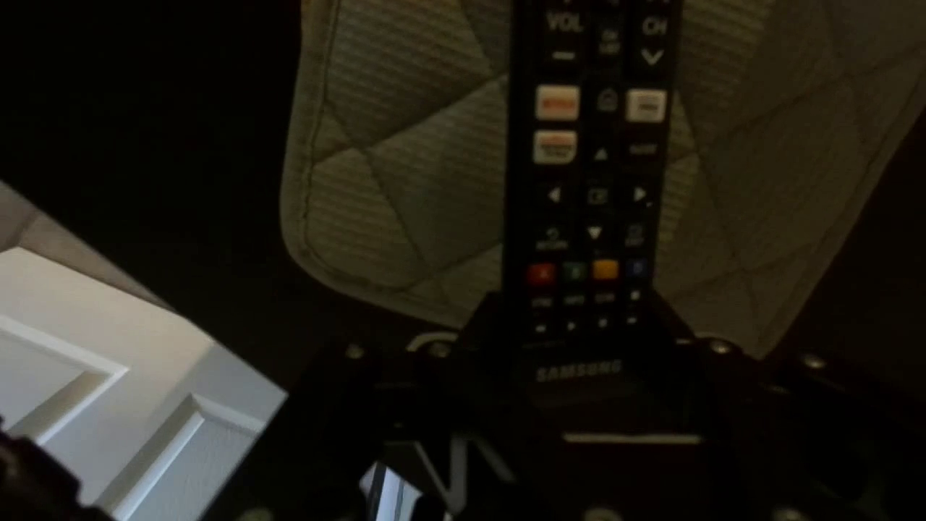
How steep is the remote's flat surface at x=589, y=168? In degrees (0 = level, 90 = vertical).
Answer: 11 deg
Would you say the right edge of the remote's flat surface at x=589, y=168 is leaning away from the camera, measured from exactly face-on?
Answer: Yes
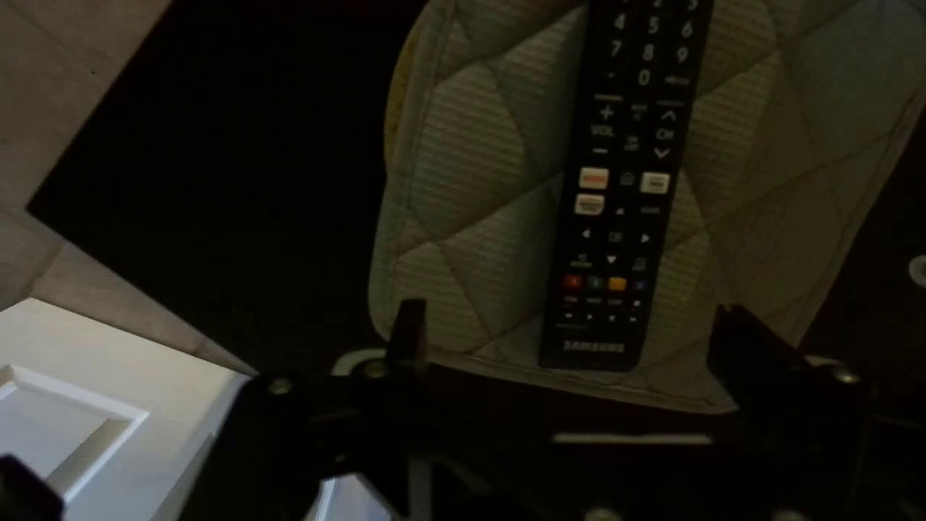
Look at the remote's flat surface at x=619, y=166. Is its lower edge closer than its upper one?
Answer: No
